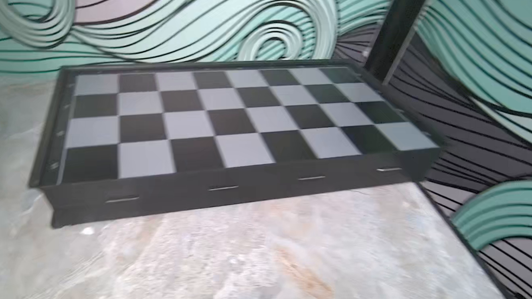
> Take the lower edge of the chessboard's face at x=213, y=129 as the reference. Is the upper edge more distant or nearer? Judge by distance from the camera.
more distant
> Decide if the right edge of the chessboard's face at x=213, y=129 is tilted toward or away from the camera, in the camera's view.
away from the camera
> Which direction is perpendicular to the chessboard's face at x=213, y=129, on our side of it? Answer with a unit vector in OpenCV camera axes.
[0.23, -0.80, -0.55]
